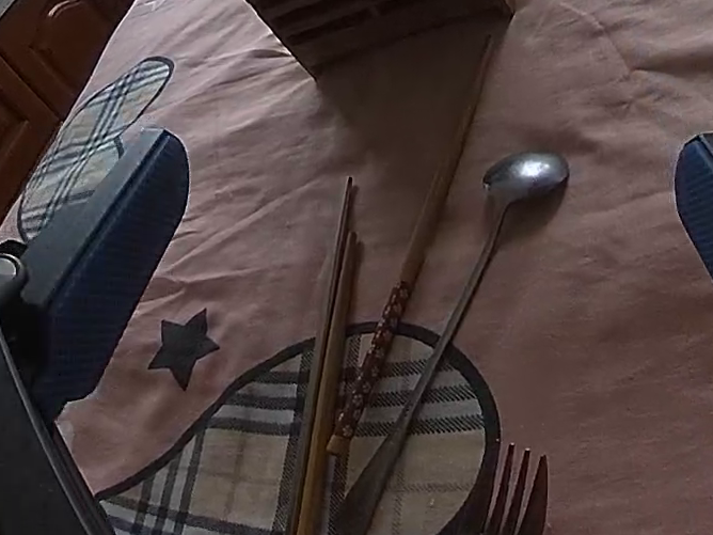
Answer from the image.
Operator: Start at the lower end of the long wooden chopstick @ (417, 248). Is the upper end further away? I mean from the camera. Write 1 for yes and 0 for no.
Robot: 1
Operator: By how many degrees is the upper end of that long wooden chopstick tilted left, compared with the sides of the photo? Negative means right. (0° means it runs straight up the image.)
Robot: -21
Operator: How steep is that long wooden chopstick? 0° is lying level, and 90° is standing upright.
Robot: 3 deg
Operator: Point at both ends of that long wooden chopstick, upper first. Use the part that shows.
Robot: (495, 33) and (334, 456)
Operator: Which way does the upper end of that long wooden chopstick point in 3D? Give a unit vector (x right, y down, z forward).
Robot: x=0.37, y=-0.86, z=0.36
